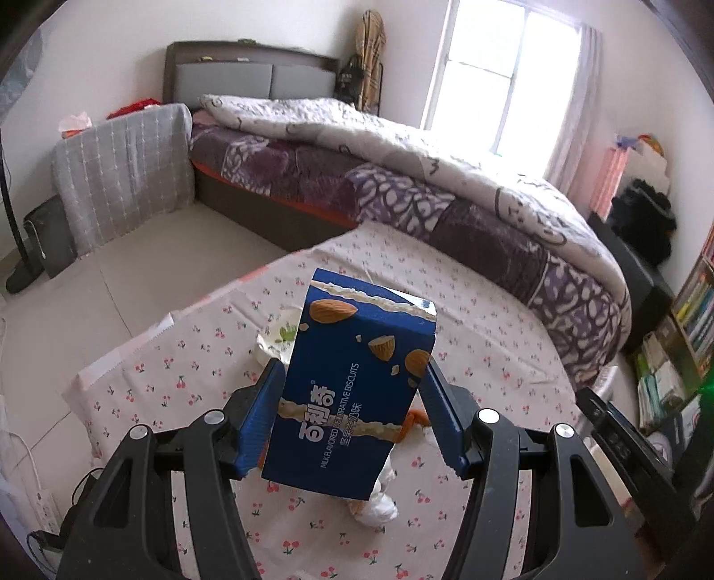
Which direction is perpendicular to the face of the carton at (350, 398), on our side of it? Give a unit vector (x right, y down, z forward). [0.05, 0.02, -1.00]
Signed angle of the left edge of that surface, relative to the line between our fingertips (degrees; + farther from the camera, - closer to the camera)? -1
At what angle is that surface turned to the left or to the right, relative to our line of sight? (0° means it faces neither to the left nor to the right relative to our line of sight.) to the right by 1 degree
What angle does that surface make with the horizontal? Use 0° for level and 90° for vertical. 50 degrees
